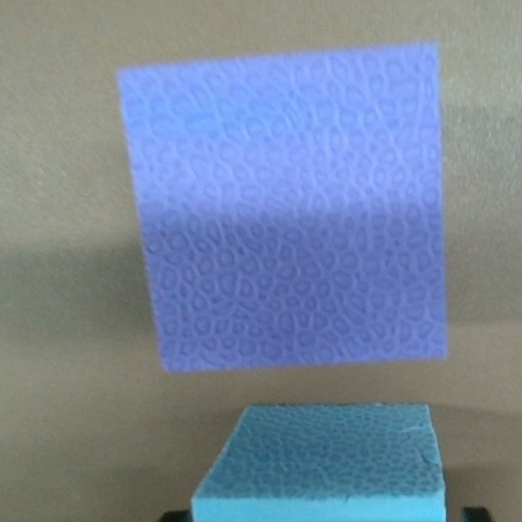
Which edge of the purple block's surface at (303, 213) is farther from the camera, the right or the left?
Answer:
The left edge.
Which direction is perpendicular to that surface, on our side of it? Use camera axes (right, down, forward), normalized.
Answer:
(-0.22, 0.10, -0.97)
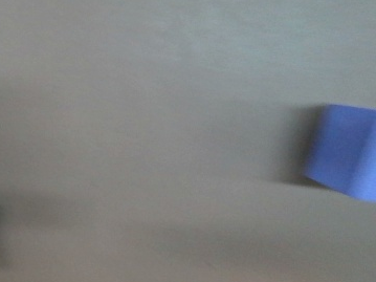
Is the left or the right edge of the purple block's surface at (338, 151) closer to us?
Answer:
The right edge.
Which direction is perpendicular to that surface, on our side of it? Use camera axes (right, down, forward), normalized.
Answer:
(-0.94, -0.17, -0.30)
